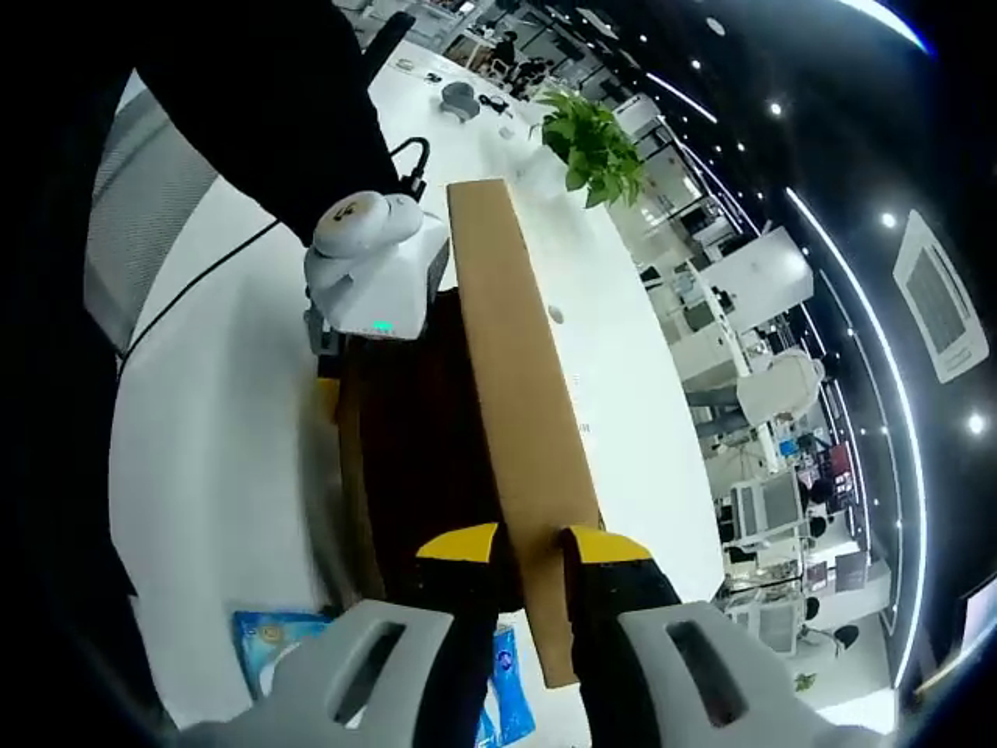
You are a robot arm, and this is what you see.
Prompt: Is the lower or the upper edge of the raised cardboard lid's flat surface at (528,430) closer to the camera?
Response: The lower edge

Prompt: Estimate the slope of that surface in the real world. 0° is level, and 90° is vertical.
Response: 41 degrees

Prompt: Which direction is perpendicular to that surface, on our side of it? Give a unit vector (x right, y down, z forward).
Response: (-0.05, -0.40, -0.92)

